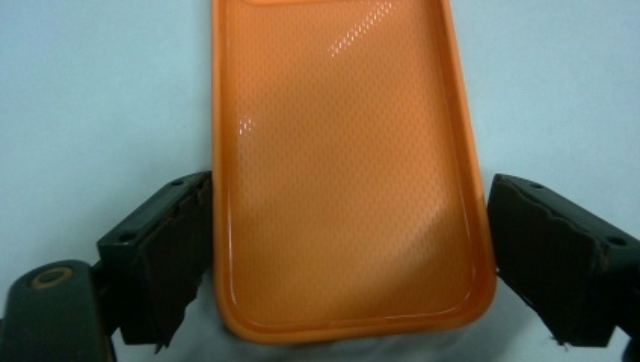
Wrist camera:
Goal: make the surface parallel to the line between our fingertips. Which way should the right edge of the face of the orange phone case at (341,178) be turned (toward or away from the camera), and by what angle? Turn it 1° away from the camera.
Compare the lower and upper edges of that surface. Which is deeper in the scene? Upper.
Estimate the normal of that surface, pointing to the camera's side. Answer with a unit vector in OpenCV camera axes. [-0.02, -0.20, -0.98]
